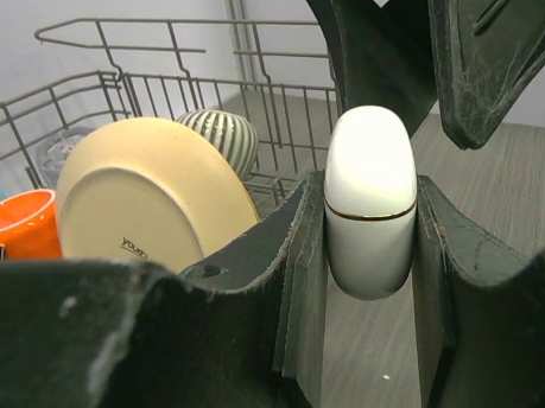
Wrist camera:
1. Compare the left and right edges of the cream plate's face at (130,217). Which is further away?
The left edge.
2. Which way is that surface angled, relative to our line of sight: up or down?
Down.
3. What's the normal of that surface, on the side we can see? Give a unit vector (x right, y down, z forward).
x=-0.51, y=0.33, z=-0.79
